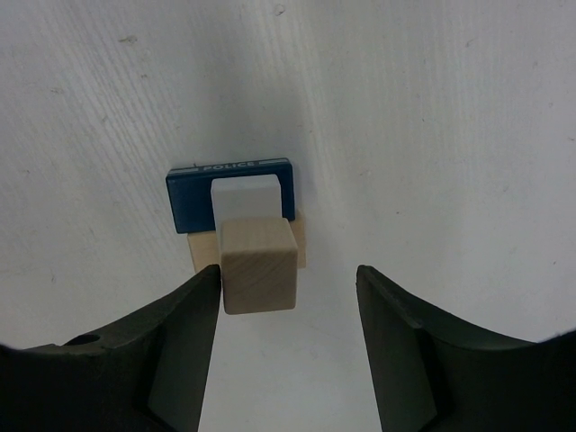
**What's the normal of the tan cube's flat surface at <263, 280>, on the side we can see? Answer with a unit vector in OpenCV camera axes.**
[0.16, 0.30, -0.94]

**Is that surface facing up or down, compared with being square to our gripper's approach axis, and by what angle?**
32° up

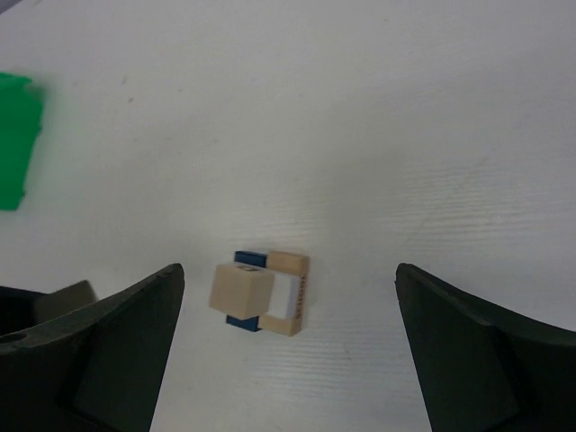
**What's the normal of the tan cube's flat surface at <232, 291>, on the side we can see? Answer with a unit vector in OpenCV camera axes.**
[-0.49, -0.13, -0.86]

